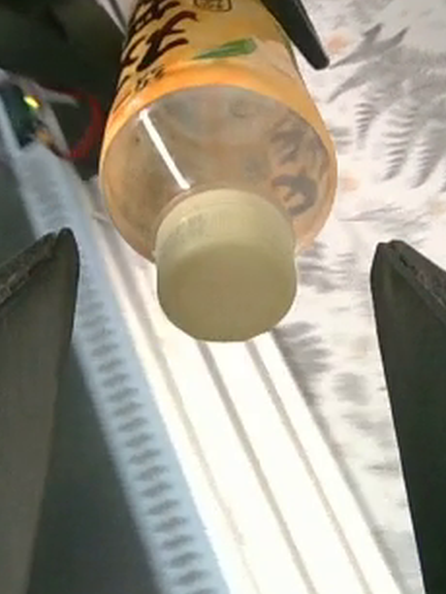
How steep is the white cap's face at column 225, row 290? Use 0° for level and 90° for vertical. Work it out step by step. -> Normal (right, down, forward): [0.01, 0.53, -0.85]
Up: [-0.34, -0.18, -0.92]
Result: 47 degrees
